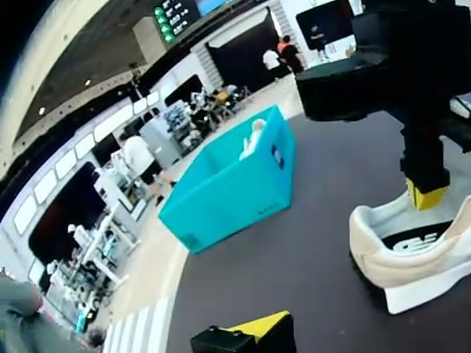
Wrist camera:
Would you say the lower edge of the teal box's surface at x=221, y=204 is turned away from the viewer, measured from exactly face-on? Yes.
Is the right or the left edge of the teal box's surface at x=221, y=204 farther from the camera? Left.
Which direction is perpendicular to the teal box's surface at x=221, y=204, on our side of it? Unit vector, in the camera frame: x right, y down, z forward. x=-0.19, y=0.52, z=-0.84
